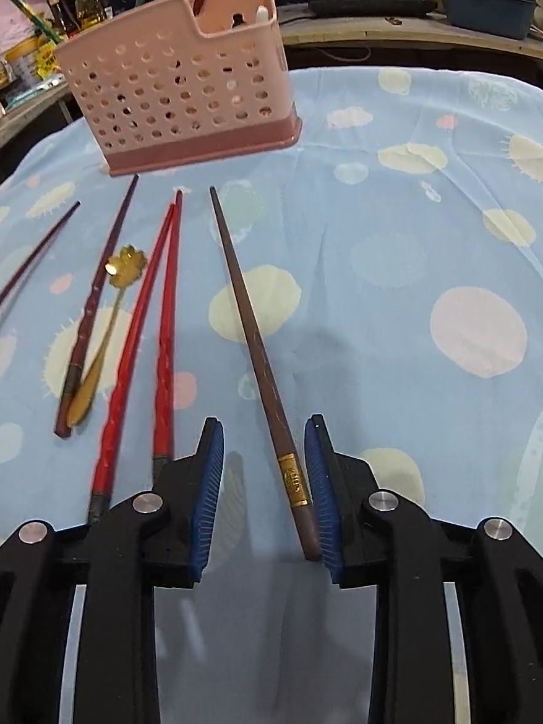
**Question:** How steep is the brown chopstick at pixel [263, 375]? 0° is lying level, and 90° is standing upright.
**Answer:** 1 degree.

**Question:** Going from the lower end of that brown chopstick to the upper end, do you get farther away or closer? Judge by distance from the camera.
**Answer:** Farther away.

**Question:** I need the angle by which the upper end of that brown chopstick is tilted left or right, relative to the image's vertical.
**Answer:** Left by 16 degrees.

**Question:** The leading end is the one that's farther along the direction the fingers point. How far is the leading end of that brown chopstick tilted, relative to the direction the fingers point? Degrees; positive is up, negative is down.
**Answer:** 35

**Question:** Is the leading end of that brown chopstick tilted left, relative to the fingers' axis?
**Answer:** Yes.

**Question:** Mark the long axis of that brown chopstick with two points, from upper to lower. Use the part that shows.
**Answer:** [211, 187] and [317, 561]

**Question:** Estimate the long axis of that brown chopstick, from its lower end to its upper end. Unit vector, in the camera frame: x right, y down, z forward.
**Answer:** (-0.24, -0.79, 0.57)

